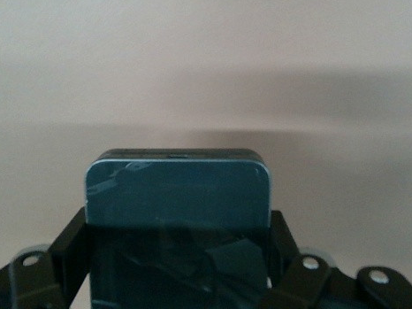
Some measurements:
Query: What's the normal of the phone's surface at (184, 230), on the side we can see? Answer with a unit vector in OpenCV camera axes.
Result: x=0.00, y=0.25, z=-0.97
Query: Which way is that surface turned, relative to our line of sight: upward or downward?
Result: Down
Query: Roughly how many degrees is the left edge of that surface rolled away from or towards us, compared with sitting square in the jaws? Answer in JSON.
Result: {"direction": "away", "degrees": 1}
